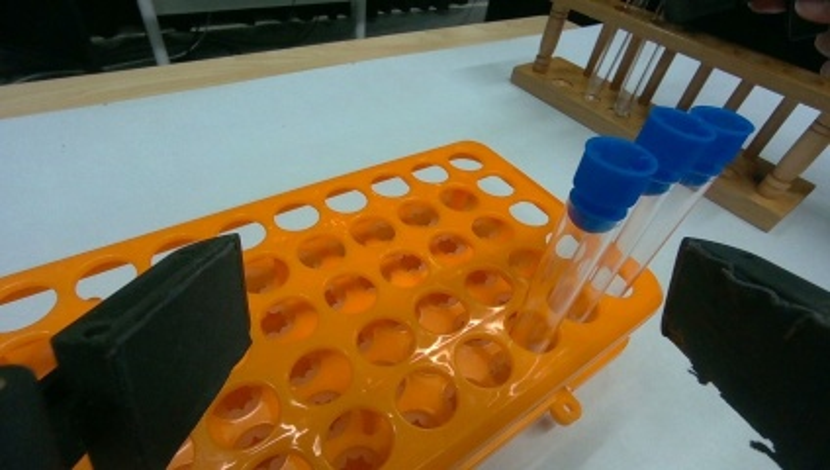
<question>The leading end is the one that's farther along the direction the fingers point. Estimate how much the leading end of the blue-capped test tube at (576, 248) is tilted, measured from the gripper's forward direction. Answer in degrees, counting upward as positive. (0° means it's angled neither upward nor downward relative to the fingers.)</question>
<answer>-61</answer>
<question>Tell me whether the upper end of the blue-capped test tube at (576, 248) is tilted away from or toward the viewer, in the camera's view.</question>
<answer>toward the viewer</answer>
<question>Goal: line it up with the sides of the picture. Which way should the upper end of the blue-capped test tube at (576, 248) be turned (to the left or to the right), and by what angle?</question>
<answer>turn it to the left by 28 degrees</answer>
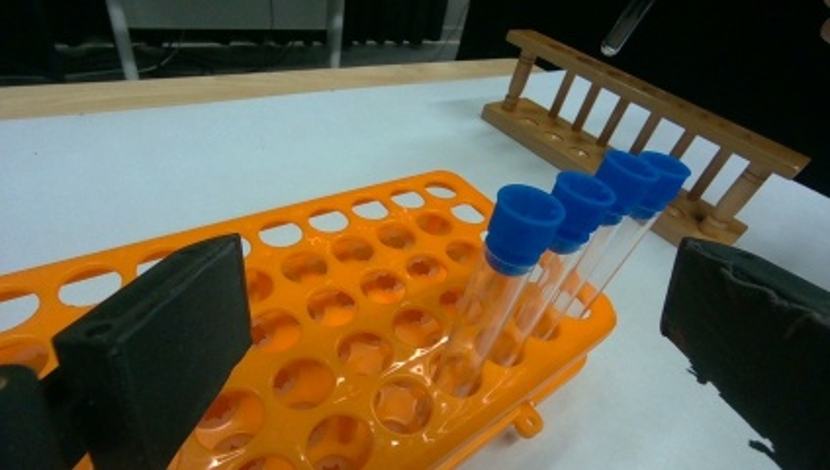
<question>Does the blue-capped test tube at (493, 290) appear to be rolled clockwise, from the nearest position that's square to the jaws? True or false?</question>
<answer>true</answer>
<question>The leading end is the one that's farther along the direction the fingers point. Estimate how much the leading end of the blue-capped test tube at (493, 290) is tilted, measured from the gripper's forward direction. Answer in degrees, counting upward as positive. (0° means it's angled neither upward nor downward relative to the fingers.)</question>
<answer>-67</answer>
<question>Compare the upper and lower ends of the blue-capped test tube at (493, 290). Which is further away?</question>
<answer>the lower end</answer>
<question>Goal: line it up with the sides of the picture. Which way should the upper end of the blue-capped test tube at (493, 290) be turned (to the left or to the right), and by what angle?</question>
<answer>turn it to the left by 23 degrees</answer>
